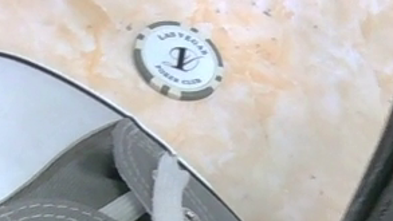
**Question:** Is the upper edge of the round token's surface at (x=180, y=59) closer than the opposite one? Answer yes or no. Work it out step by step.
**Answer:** Normal (right, down, forward): x=0.24, y=-0.57, z=-0.78
Result: No

